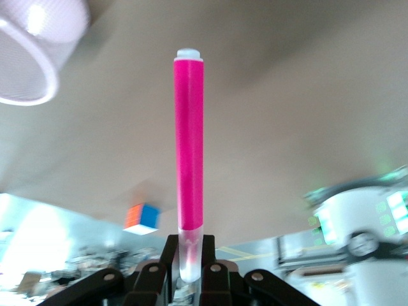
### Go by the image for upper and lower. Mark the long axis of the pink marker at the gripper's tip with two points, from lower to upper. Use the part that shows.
(191, 282) and (189, 48)

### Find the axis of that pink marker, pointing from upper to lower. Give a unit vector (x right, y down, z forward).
[-0.01, 0.92, 0.38]

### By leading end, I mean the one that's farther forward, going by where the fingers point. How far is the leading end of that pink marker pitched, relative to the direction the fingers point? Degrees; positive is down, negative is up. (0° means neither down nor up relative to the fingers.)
72

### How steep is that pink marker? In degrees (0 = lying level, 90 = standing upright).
33°

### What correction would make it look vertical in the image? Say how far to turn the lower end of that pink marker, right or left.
0°

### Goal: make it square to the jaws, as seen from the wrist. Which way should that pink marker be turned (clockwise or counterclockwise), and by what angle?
Turn it 2° counterclockwise

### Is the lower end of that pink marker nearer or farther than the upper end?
Farther

